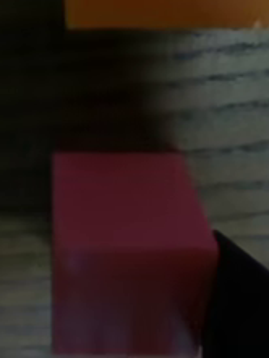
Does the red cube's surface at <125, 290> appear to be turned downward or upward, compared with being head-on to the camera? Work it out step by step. Normal (right, down, forward): (0.16, 0.49, -0.86)
Result: Down
